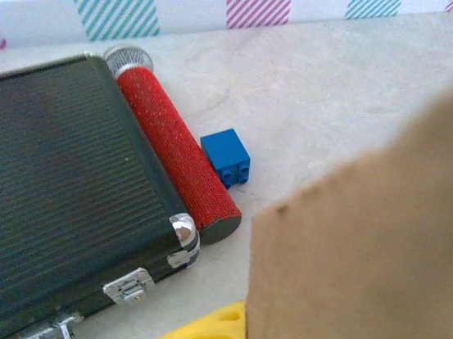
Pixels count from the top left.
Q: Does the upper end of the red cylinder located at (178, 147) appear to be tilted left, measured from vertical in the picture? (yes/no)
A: Yes
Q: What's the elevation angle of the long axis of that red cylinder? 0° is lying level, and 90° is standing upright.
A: 2 degrees
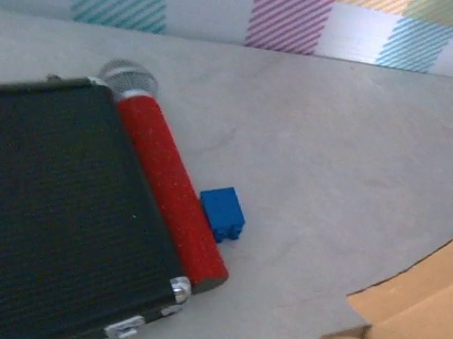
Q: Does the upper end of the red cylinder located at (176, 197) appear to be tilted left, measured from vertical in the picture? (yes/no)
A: Yes
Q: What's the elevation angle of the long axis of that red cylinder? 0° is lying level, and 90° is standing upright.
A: 2 degrees
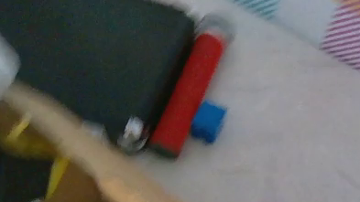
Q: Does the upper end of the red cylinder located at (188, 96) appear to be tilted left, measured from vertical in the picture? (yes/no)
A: No
